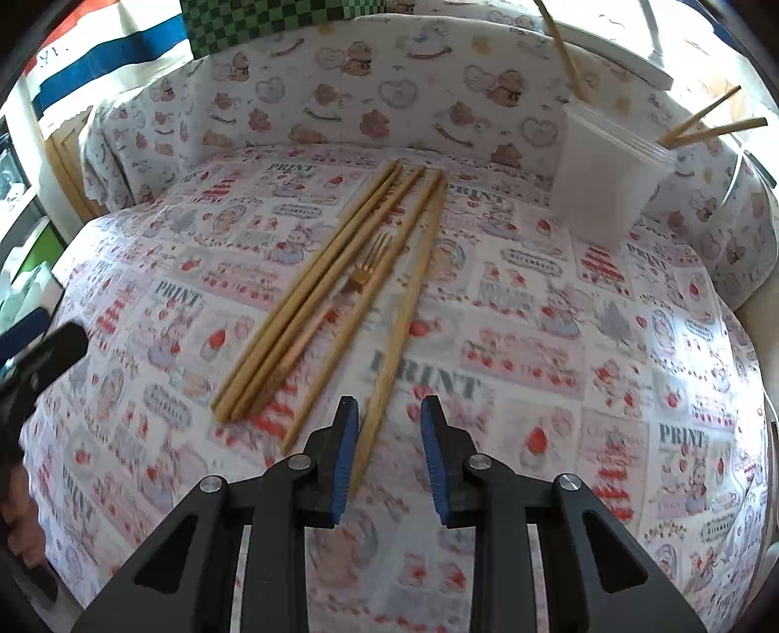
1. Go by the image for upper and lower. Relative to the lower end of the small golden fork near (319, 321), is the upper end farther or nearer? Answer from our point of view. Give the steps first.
Ends: upper (392, 236); lower (252, 409)
Axis, lower to upper (right, down, forward): [0.50, -0.72, 0.48]
Result: Farther
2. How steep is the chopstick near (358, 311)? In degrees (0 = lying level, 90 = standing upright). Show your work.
Ends: upper (440, 171); lower (283, 453)
Axis, lower to upper (right, down, forward): [0.38, -0.77, 0.51]
Up: [-0.01, -0.56, -0.83]
Result: 0 degrees
